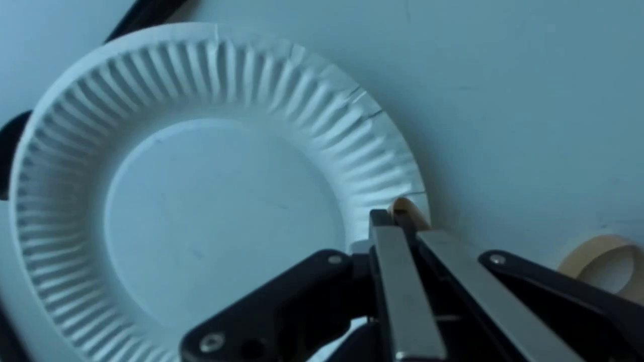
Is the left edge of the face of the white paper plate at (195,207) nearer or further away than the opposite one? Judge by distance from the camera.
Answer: Further away
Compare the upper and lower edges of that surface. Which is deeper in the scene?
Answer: The lower edge
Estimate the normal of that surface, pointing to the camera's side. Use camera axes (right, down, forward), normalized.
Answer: (-0.08, 0.32, -0.95)
